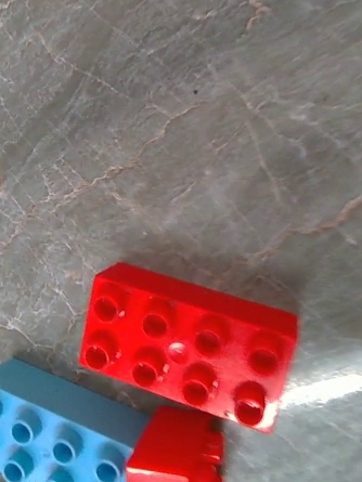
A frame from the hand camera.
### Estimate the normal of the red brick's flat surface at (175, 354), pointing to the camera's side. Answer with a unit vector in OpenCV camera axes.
x=-0.27, y=0.14, z=-0.95

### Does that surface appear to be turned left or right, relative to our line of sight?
Left

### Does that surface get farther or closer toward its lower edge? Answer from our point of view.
Farther

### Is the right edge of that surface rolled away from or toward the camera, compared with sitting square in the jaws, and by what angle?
Toward the camera by 15°

